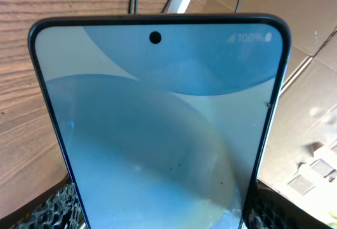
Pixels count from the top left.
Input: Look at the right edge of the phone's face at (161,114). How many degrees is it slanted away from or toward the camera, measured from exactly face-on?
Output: 4 degrees toward the camera
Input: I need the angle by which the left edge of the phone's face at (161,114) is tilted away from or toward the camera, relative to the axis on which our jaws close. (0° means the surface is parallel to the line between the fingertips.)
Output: 2 degrees away from the camera
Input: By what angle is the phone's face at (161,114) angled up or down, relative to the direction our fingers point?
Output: 1 degree down
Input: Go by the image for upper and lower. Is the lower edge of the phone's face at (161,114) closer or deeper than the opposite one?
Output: Deeper
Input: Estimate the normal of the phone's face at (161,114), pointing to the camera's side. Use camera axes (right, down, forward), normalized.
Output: x=-0.03, y=0.45, z=-0.89
